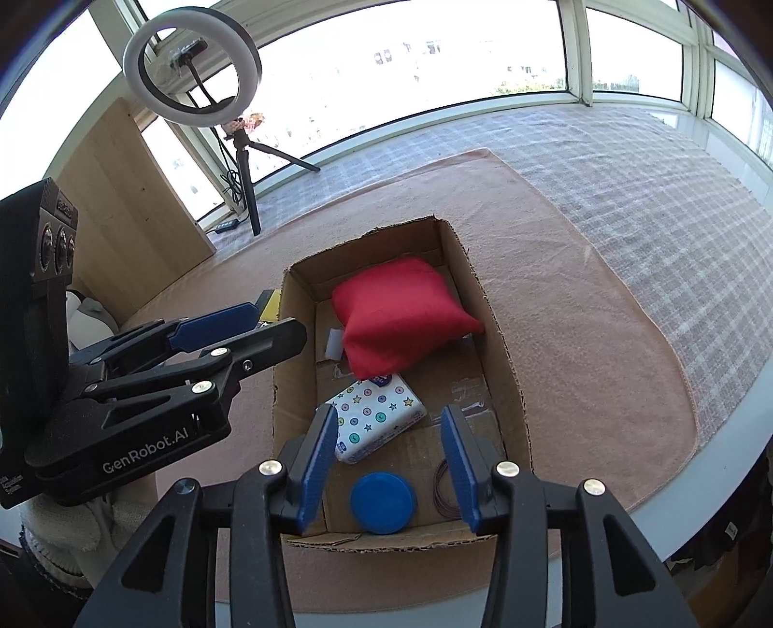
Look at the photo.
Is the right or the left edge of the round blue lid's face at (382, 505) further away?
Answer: Left
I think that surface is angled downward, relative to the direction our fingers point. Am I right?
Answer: No
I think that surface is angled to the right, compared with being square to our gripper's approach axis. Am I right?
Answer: No
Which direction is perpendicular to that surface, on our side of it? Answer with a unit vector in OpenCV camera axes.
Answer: (-0.29, -0.48, -0.83)
